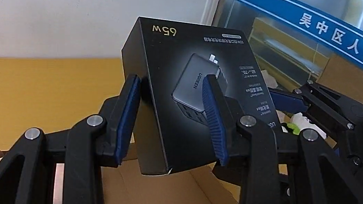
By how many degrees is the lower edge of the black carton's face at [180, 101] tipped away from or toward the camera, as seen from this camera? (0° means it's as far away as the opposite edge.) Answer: Toward the camera by 7 degrees
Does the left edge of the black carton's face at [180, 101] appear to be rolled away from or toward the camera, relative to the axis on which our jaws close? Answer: Toward the camera
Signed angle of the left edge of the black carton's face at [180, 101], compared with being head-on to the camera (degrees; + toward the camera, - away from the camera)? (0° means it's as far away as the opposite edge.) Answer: 26
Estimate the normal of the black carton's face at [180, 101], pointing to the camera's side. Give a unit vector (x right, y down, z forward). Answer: x=0.44, y=-0.10, z=-0.89
